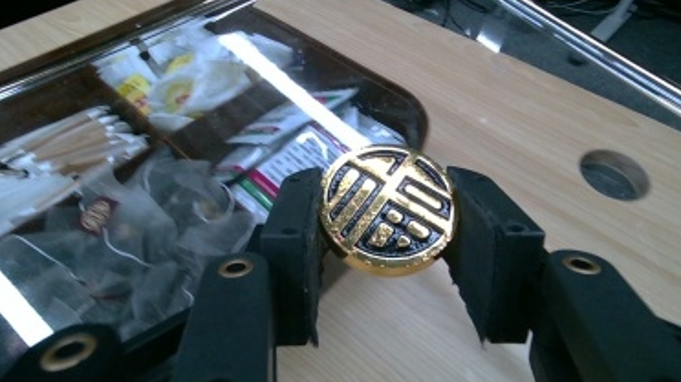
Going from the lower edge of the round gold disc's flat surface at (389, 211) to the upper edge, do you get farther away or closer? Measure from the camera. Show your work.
Normal (right, down, forward): x=-0.09, y=-0.47, z=-0.88
Result: Farther away.

